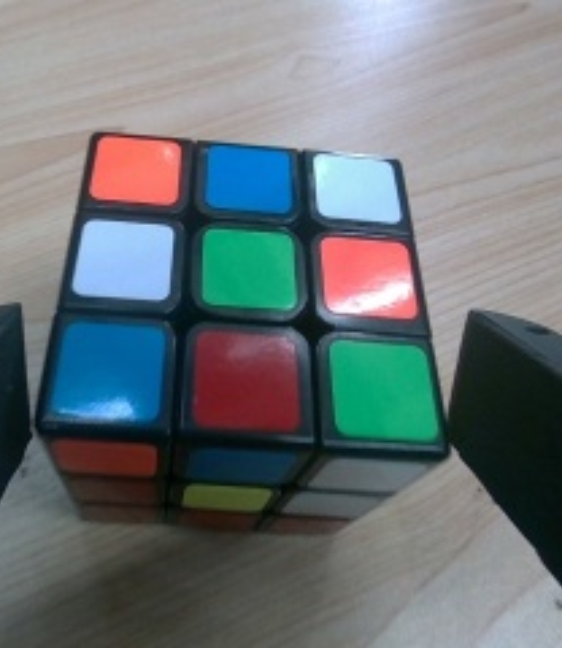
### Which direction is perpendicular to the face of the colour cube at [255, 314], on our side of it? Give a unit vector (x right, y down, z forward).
[0.19, -0.51, -0.84]

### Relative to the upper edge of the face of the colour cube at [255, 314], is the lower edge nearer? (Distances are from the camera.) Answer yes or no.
Yes

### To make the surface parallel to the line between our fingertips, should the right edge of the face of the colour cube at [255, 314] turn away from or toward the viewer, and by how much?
Turn it toward the viewer by 3°

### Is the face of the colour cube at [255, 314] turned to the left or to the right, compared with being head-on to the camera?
To the right

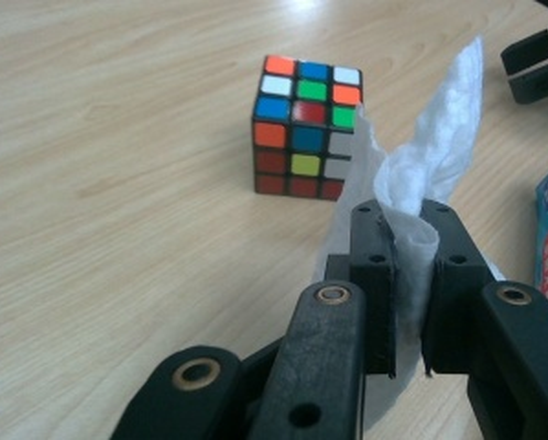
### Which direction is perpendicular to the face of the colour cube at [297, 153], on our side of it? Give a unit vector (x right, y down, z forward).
[-0.11, 0.79, -0.60]

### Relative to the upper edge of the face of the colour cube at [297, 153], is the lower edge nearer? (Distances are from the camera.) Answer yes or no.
No

